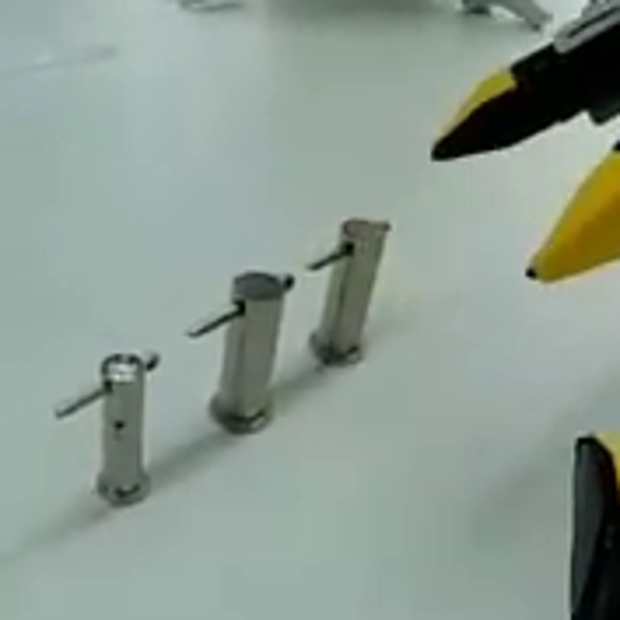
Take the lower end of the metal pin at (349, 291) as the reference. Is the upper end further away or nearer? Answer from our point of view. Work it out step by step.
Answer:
Ends: upper (365, 218); lower (332, 364)
Axis, lower to upper (right, down, forward): [0.15, -0.81, -0.56]
Result: Nearer.
